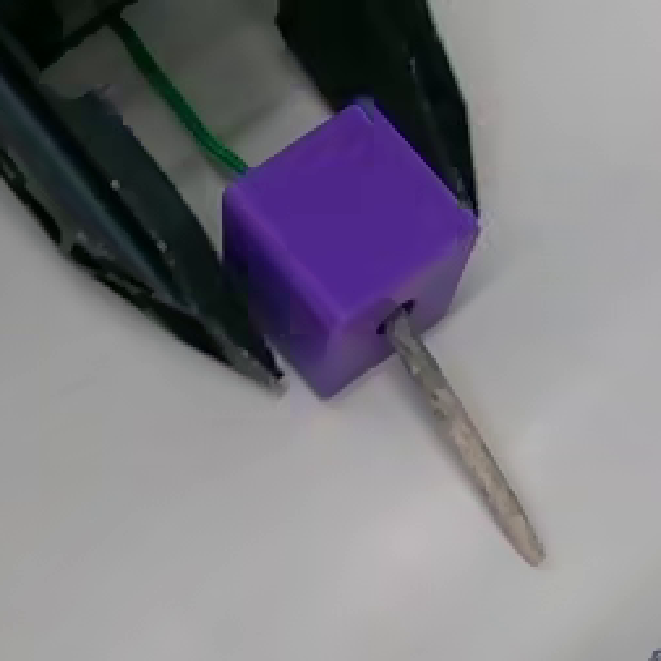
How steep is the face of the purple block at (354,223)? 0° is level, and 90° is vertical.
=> 3 degrees.
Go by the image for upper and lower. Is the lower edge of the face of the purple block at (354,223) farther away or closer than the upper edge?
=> Closer.
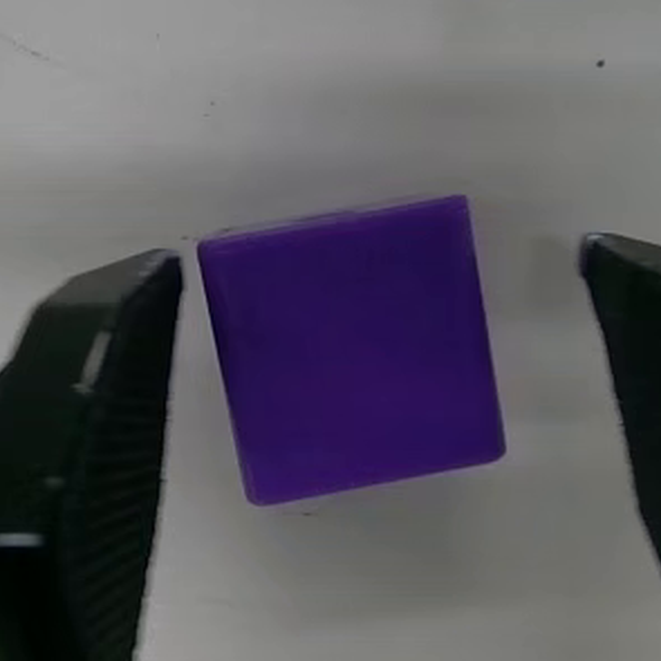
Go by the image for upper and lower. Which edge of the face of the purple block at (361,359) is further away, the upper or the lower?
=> The lower edge.
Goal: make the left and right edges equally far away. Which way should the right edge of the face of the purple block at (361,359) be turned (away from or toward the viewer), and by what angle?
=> Turn it away from the viewer by 1 degree.
